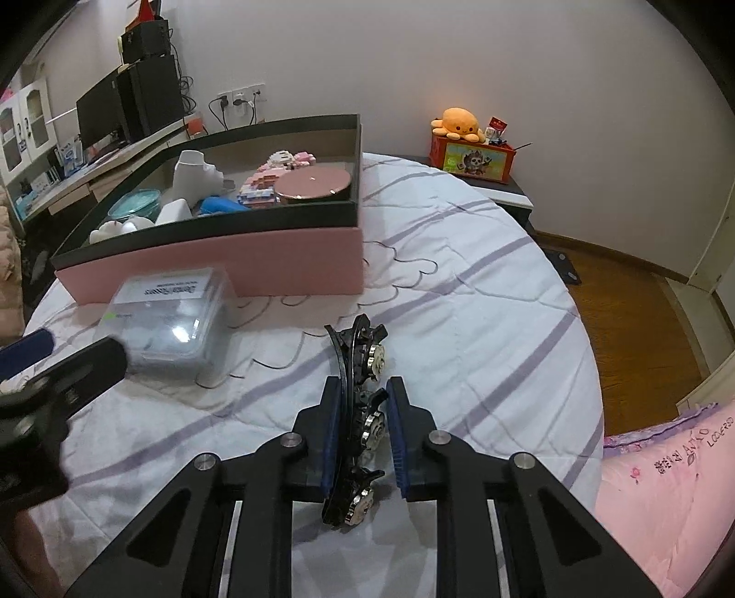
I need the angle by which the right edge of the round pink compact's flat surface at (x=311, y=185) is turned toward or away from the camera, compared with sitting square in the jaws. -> 1 degree toward.
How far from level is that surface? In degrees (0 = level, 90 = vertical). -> 4 degrees.
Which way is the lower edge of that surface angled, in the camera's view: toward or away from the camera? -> Toward.
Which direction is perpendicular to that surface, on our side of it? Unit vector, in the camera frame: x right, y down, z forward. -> x=0.00, y=-0.62, z=-0.78
